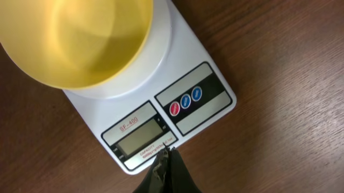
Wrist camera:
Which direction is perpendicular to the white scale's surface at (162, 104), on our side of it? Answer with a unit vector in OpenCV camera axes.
(0.01, 0.12, -0.99)
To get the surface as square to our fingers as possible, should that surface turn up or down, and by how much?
Turn it 19 degrees down
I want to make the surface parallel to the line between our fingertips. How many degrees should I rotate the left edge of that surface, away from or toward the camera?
Turn it 1 degree away from the camera
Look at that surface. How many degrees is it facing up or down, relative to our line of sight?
10 degrees down
